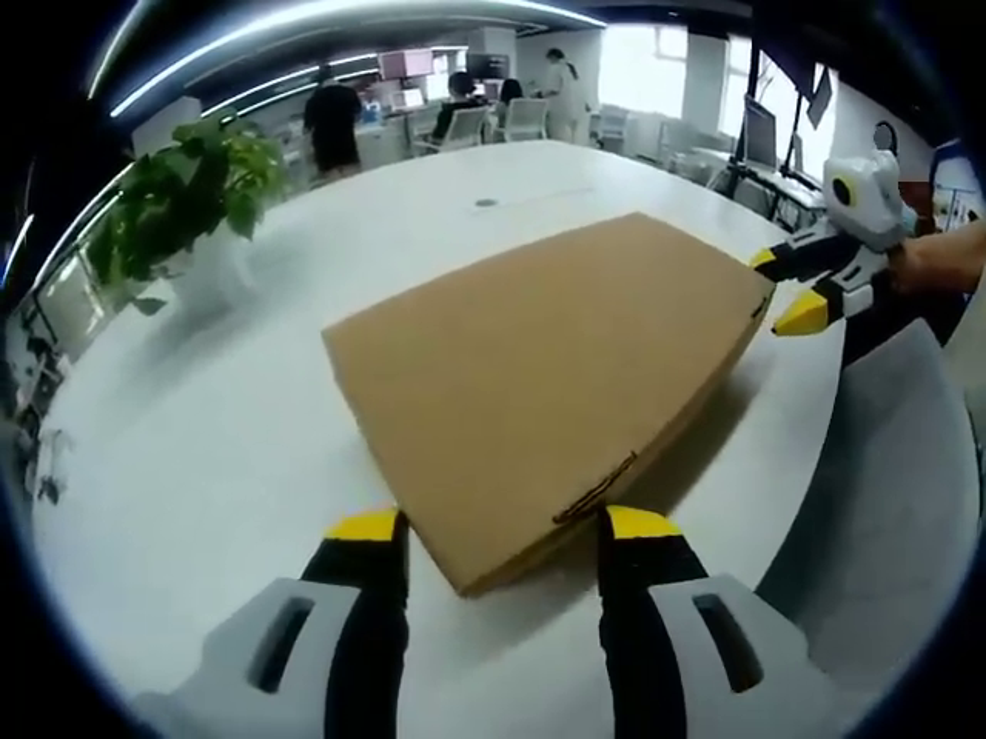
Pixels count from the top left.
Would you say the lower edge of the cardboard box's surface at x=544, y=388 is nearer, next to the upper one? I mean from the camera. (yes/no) Yes
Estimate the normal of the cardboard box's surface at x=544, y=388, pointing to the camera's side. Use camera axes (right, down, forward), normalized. (-0.05, -0.66, -0.75)
